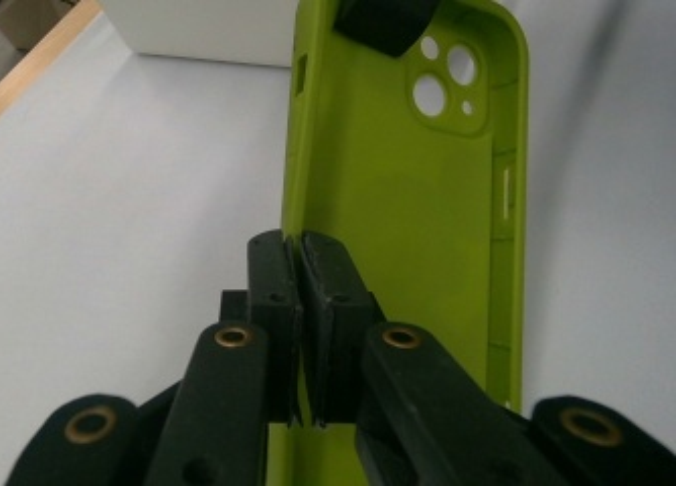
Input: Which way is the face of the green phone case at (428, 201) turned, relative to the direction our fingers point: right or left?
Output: right
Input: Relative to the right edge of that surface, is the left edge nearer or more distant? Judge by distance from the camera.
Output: nearer
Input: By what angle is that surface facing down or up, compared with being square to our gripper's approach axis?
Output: 21 degrees up
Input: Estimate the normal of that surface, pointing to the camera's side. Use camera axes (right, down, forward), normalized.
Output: [0.38, -0.06, -0.92]
